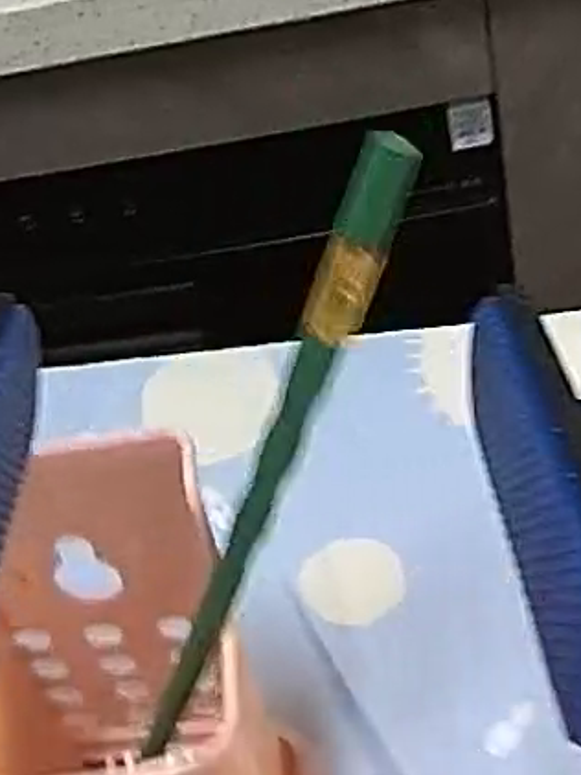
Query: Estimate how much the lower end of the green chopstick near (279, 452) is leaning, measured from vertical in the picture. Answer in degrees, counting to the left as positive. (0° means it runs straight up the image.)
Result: 22
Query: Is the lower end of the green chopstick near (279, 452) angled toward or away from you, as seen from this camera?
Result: Away from me
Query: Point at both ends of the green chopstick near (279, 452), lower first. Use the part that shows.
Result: (149, 762) and (399, 134)
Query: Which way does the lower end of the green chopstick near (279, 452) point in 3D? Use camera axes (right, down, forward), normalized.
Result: [-0.32, 0.84, 0.44]
